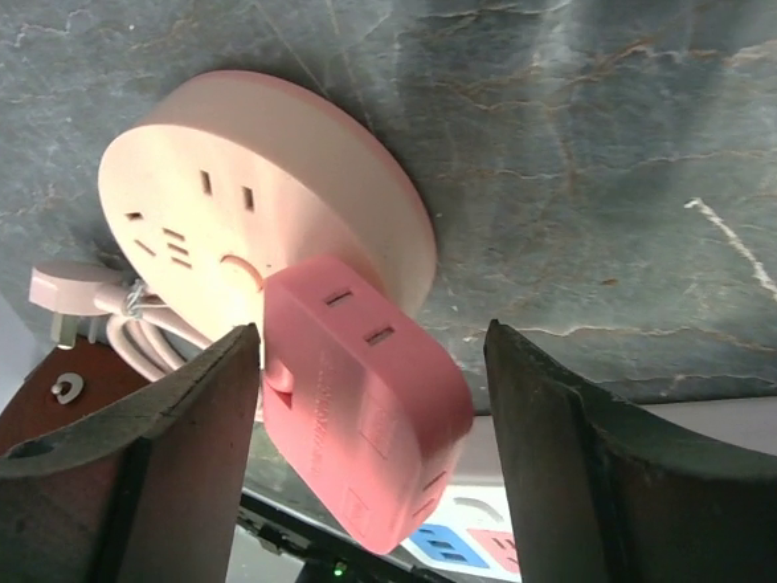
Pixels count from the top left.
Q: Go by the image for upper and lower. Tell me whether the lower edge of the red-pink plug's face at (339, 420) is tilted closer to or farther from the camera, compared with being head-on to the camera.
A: farther
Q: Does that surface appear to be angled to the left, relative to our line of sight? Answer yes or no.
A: yes
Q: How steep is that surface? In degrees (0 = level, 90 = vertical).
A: 24 degrees
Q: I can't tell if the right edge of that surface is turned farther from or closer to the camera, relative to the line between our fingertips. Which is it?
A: closer
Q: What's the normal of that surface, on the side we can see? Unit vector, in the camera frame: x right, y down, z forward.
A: (-0.69, 0.38, -0.62)
